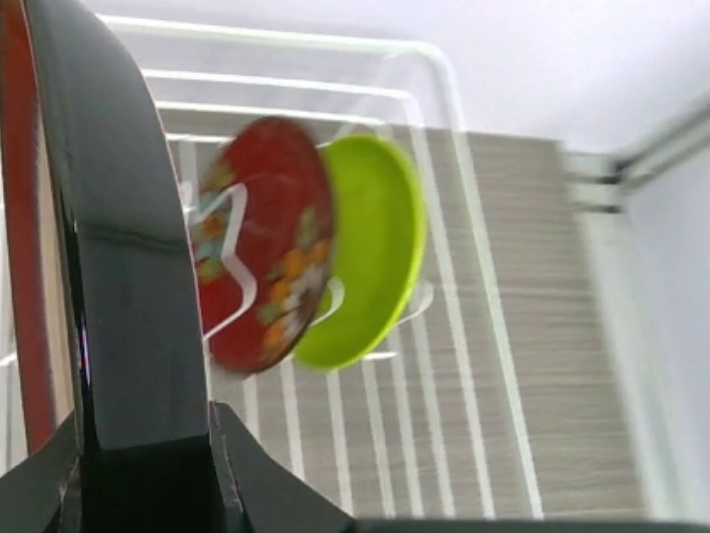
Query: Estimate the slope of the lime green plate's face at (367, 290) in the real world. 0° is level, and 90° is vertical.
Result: 68°
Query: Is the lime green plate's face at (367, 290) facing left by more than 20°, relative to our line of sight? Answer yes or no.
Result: yes
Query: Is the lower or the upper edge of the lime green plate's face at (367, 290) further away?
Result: upper
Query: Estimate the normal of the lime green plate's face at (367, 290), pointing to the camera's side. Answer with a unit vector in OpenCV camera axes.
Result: [-0.68, -0.26, -0.68]
